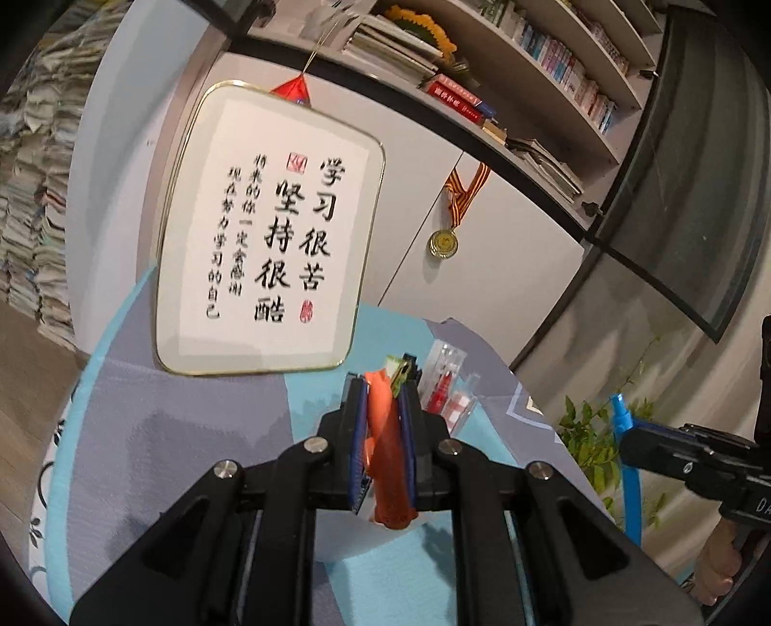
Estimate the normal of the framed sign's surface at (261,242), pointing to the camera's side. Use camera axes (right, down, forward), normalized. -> x=0.66, y=0.22, z=-0.72
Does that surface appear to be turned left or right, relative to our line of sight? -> right
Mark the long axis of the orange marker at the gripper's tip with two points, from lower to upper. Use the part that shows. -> (394,530) and (376,370)
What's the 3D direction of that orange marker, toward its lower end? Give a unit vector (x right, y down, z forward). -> x=0.10, y=0.79, z=-0.60
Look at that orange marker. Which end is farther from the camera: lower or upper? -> upper
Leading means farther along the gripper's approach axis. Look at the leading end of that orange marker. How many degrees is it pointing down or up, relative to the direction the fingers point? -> up by 38°
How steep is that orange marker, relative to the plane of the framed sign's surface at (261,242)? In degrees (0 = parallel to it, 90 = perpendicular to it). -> 42°
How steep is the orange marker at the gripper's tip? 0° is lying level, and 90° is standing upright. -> 19°
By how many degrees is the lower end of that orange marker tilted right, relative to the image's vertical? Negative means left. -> 6
